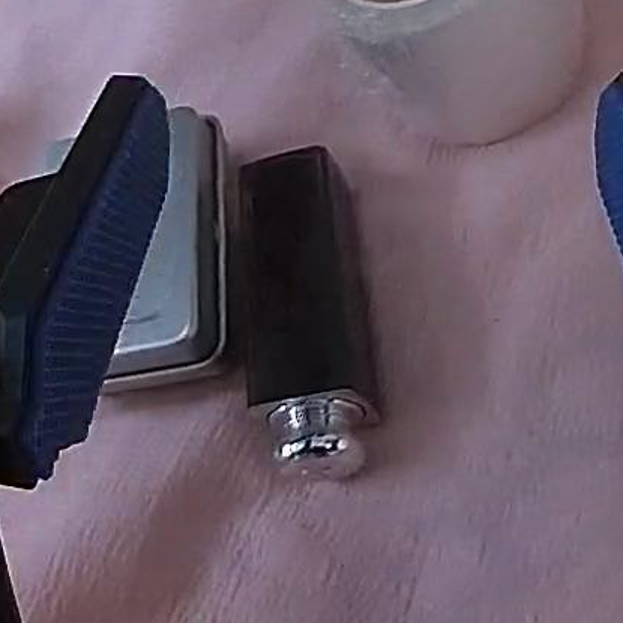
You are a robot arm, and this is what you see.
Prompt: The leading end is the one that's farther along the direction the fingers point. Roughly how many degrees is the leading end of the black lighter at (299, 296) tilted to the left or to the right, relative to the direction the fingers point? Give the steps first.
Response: Ends: upper (286, 149); lower (315, 442)
Axis, lower to upper (right, down, forward): x=-0.08, y=-0.90, z=0.44
Fingers: x=0.06, y=-0.68, z=0.73
Result: to the left by 8 degrees

